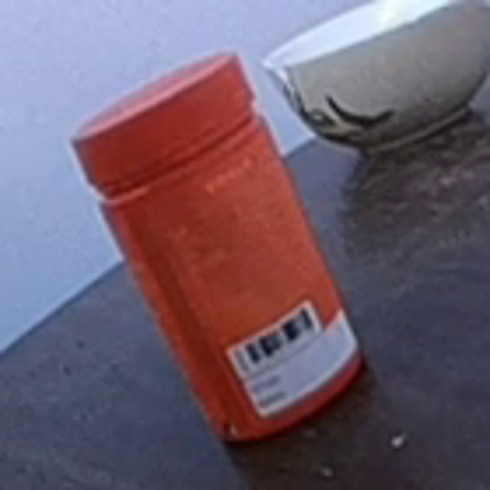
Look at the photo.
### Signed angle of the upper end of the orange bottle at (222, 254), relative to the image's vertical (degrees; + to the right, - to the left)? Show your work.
Ends: upper (147, 86); lower (302, 418)
Result: -25

